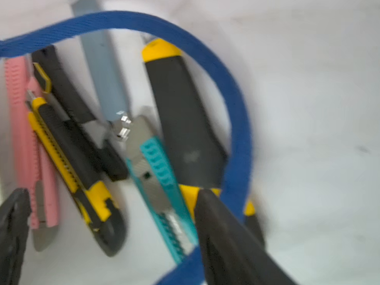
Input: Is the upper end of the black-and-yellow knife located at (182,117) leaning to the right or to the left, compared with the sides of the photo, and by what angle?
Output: 17 degrees to the left.
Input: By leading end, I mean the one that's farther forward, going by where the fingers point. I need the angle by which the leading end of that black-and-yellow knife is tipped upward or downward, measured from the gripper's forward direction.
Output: 41 degrees upward.
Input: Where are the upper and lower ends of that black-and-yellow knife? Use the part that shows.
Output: (158,37) and (211,212)
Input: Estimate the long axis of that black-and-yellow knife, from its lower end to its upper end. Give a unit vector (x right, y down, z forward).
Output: [-0.28, -0.96, 0.03]
